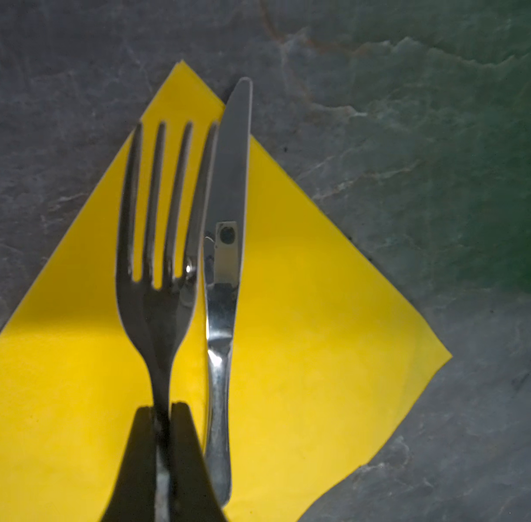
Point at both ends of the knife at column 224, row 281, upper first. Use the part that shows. column 234, row 78 and column 212, row 503
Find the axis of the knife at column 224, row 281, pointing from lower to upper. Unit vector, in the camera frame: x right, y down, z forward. (0.09, -0.94, -0.32)
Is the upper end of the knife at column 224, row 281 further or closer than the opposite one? closer
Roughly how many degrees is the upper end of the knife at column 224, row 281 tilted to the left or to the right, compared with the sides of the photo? right by 3°
